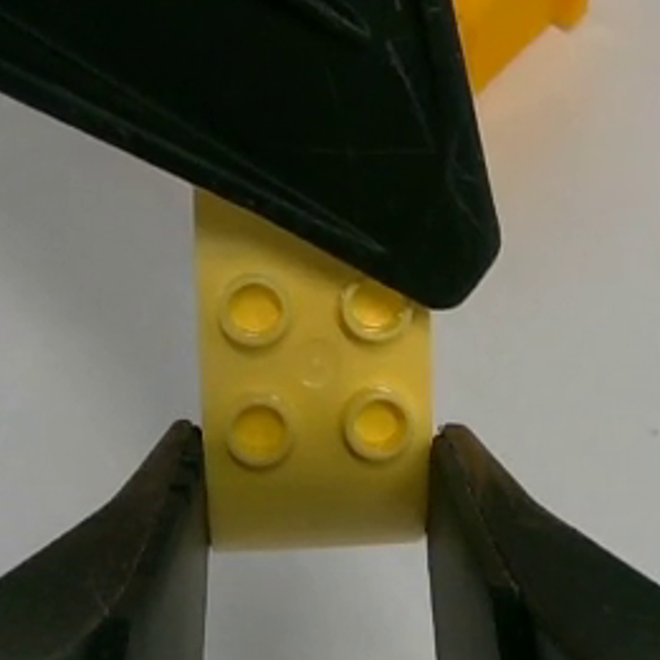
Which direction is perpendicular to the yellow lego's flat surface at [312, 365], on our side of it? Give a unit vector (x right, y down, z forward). [0.04, 0.19, -0.98]
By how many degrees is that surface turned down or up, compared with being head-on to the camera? 13° down.
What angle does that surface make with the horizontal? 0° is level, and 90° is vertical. 39°.
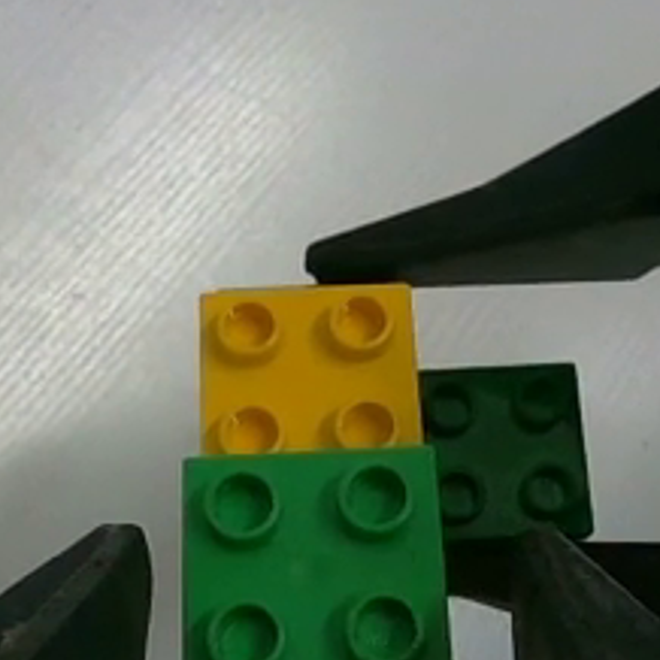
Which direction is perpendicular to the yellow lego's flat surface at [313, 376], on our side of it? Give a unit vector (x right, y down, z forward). [0.01, -0.39, -0.92]
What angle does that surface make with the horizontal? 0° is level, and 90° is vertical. 24°.
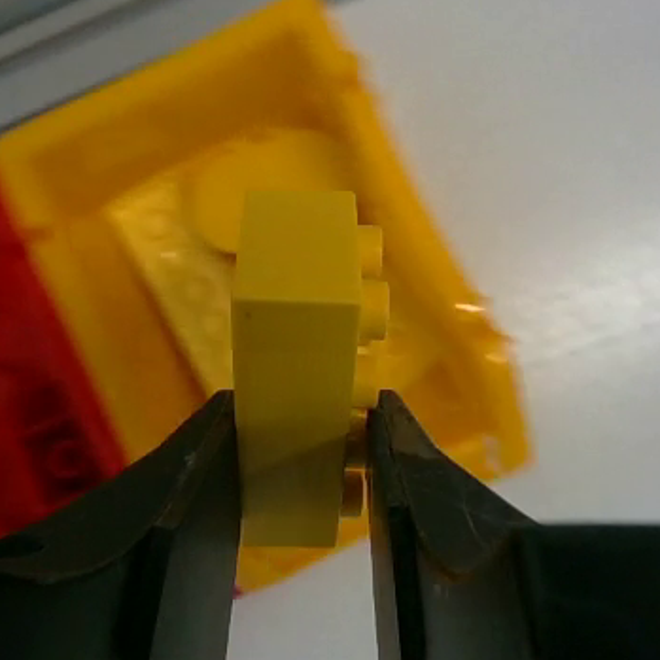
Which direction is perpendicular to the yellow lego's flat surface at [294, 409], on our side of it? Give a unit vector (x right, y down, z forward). [0.03, 0.65, -0.76]
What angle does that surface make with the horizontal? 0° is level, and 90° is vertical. 40°.
